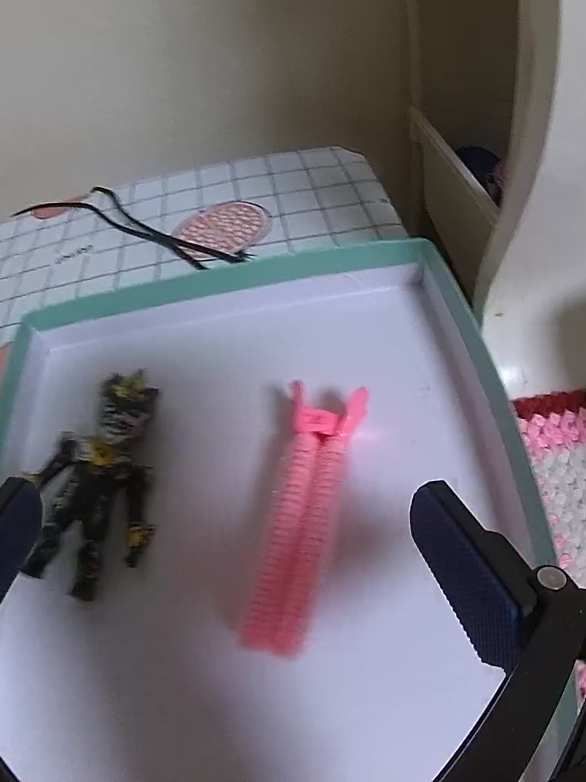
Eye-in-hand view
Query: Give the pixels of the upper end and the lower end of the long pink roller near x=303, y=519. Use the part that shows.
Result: x=328, y=382 and x=270, y=653
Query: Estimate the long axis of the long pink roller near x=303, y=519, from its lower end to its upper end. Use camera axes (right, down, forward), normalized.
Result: (0.17, -0.85, 0.49)
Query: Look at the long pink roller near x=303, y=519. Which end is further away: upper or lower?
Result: Upper
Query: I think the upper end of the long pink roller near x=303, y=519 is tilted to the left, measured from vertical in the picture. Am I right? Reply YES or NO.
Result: NO
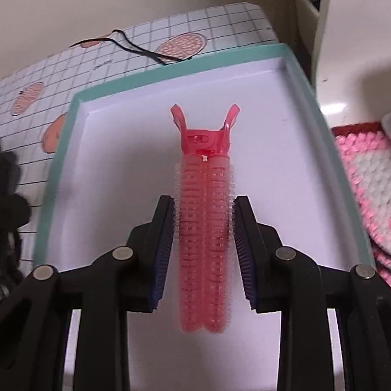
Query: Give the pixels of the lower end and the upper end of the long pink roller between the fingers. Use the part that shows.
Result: x=200, y=331 and x=206, y=104
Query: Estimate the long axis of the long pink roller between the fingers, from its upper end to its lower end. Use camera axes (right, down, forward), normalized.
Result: (-0.03, 1.00, -0.02)
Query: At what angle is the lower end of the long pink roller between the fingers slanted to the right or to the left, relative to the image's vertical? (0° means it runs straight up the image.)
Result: 2 deg left
